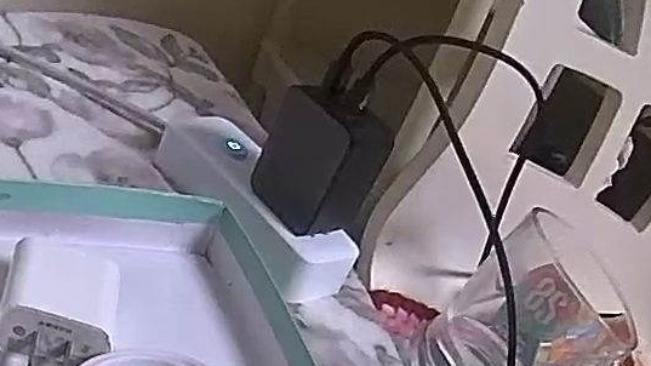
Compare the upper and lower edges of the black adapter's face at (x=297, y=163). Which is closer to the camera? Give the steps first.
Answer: Normal (right, down, forward): [-0.59, 0.12, -0.80]
Result: The upper edge
